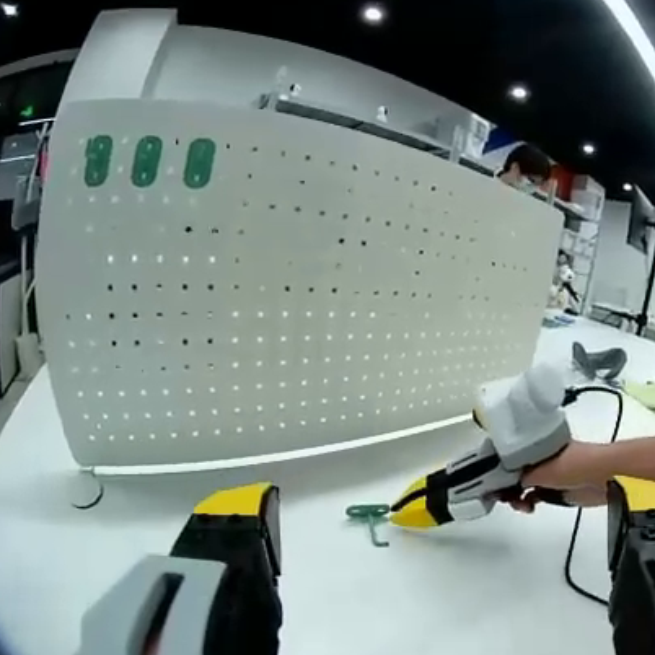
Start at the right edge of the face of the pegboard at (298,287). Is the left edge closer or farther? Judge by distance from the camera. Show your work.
Normal (right, down, forward): x=0.36, y=0.31, z=-0.88
Result: closer

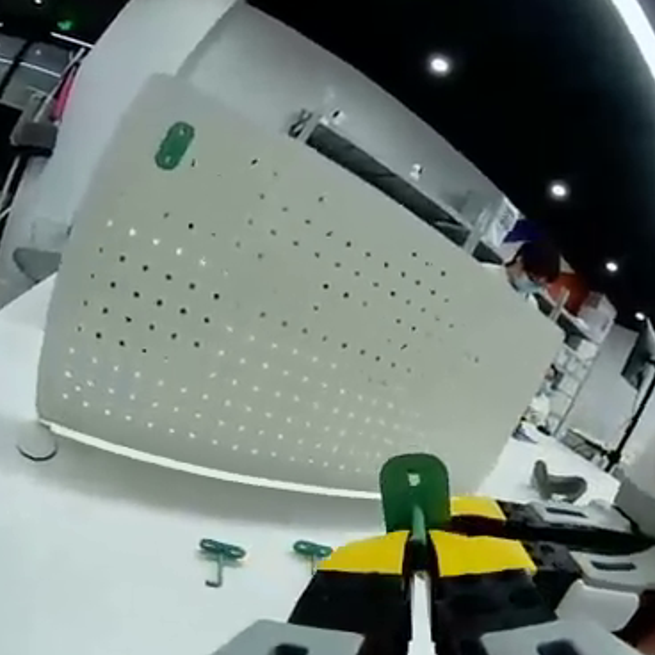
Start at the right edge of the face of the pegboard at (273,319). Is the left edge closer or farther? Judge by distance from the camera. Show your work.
Normal (right, down, forward): x=0.34, y=0.31, z=-0.89
Result: closer

